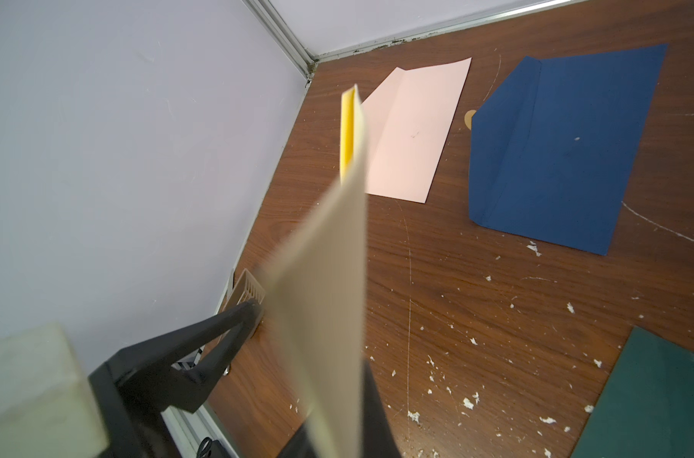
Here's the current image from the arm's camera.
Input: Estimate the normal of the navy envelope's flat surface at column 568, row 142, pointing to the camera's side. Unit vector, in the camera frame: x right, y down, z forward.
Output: (-0.51, -0.24, -0.82)
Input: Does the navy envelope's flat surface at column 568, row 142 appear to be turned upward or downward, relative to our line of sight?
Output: Up.
